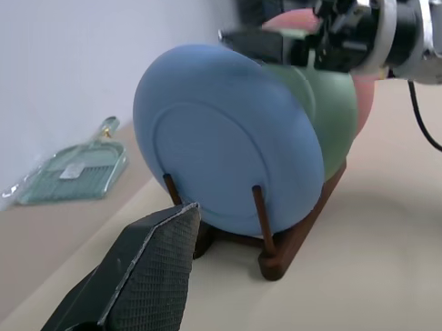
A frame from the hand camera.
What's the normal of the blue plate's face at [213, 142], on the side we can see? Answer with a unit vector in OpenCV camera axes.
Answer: x=-0.54, y=0.50, z=-0.68
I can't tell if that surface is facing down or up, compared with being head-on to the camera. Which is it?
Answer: down
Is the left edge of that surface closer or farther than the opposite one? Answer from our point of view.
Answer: farther
